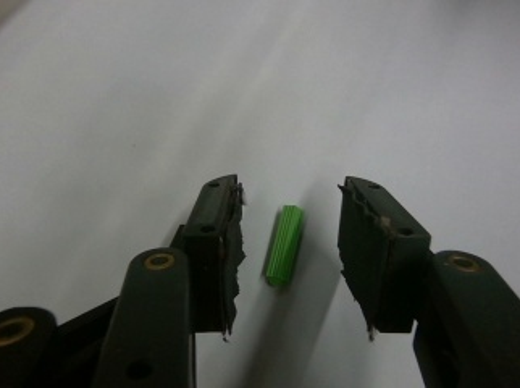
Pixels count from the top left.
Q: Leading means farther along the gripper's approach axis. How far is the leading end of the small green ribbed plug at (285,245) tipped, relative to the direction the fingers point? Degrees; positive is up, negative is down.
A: 49
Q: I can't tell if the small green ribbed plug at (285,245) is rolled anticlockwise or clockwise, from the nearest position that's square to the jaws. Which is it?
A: clockwise
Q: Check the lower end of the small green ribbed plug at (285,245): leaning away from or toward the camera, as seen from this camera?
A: toward
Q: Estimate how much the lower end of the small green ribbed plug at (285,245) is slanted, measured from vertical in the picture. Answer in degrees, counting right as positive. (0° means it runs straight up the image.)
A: -13
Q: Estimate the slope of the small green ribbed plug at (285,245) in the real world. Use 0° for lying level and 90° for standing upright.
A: 0 degrees
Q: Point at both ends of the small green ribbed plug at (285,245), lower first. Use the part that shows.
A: (276,286) and (294,206)
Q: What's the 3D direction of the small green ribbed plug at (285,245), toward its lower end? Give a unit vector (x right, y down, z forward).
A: (-0.24, 0.89, -0.38)
